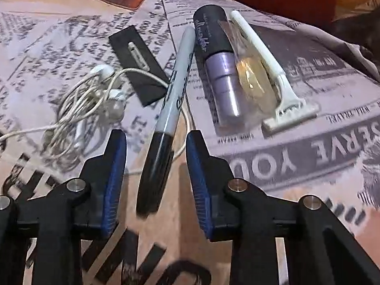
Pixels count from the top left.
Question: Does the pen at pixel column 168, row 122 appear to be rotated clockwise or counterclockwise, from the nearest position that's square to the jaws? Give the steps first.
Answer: Ends: upper column 191, row 25; lower column 142, row 216
Axis, lower to upper (right, down, forward): [0.19, -0.94, 0.29]
Fingers: [-0.14, -0.50, 0.86]
Result: clockwise

